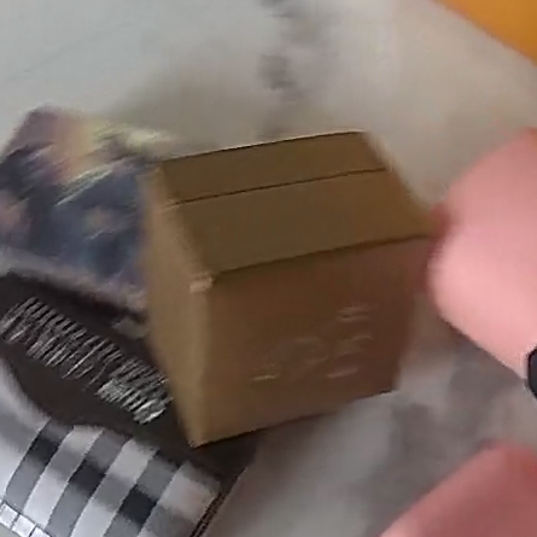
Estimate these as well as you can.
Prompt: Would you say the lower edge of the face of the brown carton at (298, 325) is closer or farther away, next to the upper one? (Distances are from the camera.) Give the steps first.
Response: Normal (right, down, forward): (0.27, 0.63, -0.73)
Result: Farther away.

